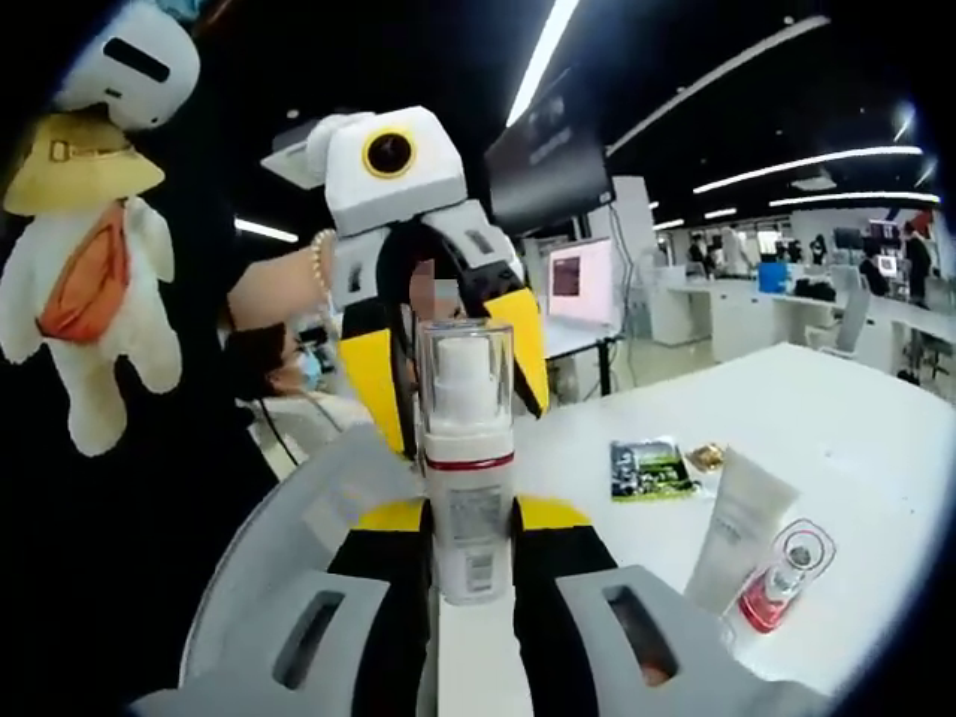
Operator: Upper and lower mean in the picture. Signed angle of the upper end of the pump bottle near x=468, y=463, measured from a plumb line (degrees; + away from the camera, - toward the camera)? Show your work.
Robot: Ends: upper x=467, y=320; lower x=471, y=605
Axis, lower to upper (right, down, forward): (-0.01, -0.99, -0.11)
Up: (-0.18, -0.96, -0.22)
Result: 5
